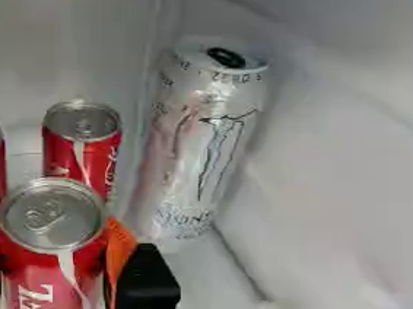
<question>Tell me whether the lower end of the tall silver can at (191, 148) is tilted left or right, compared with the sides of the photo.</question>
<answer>left</answer>
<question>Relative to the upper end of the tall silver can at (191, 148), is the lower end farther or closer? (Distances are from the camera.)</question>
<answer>farther</answer>
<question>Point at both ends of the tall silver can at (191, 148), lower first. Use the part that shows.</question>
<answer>(161, 249) and (223, 37)</answer>
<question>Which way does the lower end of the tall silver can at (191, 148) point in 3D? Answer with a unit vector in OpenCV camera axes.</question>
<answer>[-0.25, 0.85, 0.46]</answer>
